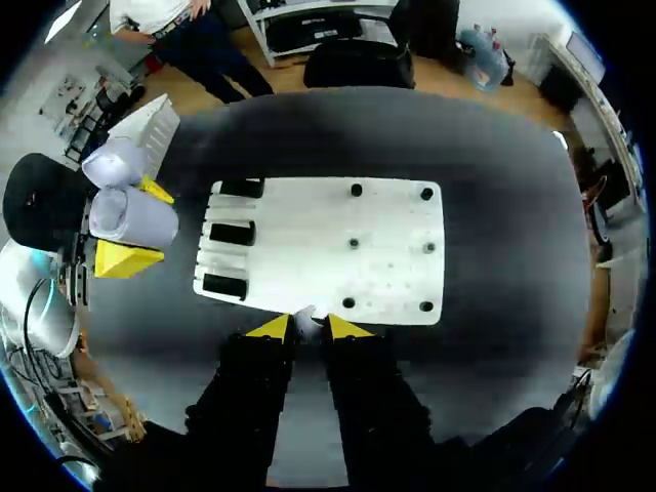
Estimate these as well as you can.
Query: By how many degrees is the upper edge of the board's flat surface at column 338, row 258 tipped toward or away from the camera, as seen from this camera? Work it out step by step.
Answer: Normal (right, down, forward): (-0.14, -0.18, -0.97)
Result: Away from the camera by 7°.
